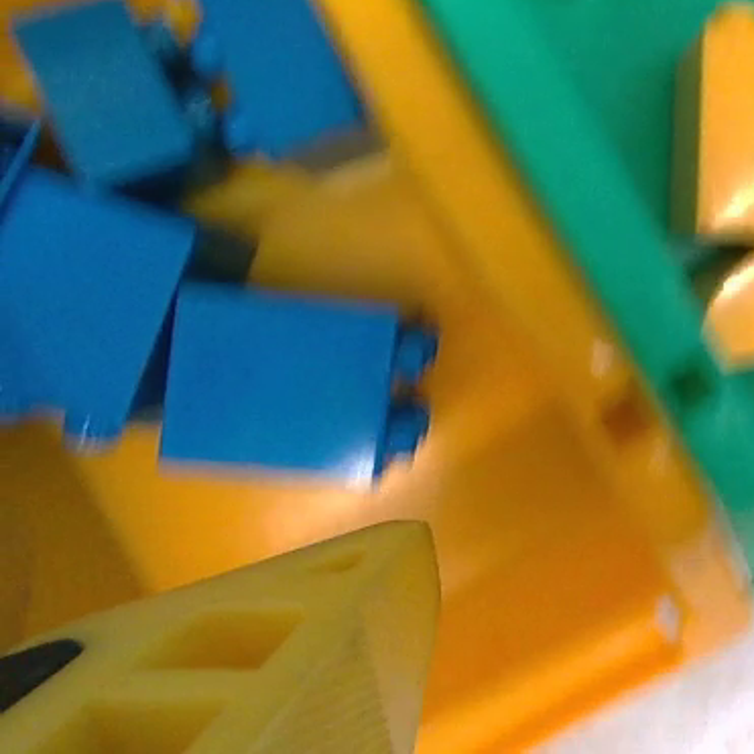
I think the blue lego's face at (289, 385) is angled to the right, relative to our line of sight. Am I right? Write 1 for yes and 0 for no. 0
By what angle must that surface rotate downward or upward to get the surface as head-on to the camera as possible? Turn it 8° up
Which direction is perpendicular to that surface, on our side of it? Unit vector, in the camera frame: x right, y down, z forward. x=-0.22, y=0.13, z=-0.97
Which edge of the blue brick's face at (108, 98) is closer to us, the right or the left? Right
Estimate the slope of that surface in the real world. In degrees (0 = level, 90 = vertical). 4°
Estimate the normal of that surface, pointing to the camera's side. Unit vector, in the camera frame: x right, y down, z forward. x=-0.15, y=0.08, z=-0.99
